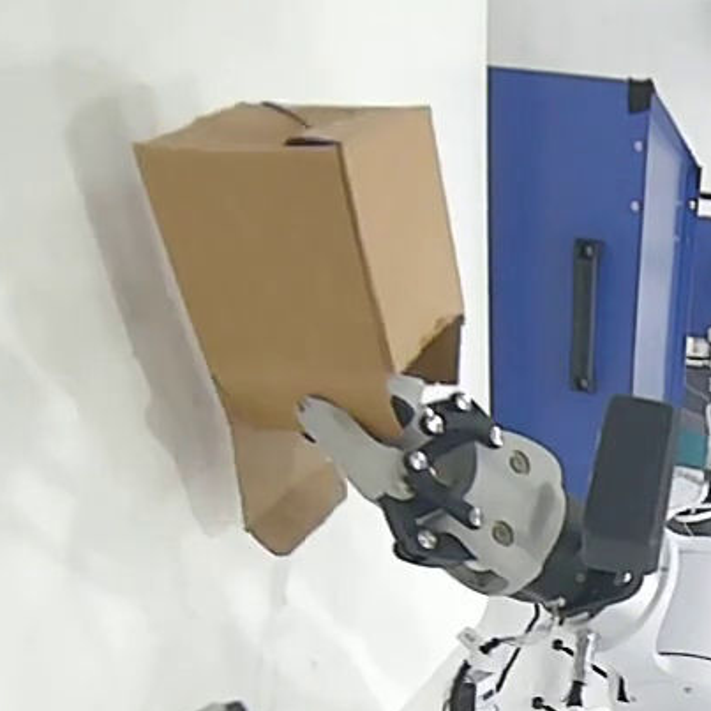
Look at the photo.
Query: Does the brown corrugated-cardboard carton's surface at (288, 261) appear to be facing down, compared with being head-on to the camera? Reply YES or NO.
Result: YES
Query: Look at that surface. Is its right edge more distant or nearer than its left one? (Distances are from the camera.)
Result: nearer
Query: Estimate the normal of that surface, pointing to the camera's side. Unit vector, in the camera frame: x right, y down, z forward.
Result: (-0.46, 0.40, -0.80)
